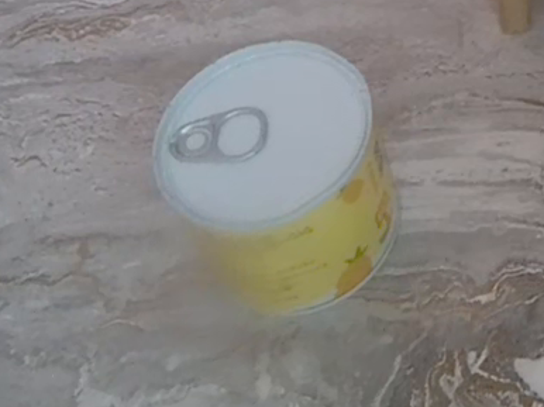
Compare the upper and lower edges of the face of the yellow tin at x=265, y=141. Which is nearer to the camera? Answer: Lower
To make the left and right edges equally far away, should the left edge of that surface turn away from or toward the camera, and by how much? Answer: Turn it toward the camera by 19°
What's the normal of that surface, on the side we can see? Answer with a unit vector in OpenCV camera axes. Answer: (-0.27, -0.49, -0.83)
